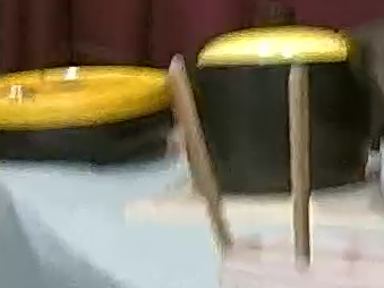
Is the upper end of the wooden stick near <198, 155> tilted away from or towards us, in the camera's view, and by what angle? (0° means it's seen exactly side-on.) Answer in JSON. {"direction": "towards", "degrees": 11}
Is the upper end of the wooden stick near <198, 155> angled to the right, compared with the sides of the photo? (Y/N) N
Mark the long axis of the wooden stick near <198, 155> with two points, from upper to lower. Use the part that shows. <173, 57> and <227, 253>
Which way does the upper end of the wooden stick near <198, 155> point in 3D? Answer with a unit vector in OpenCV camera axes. x=-0.28, y=-0.94, z=-0.18
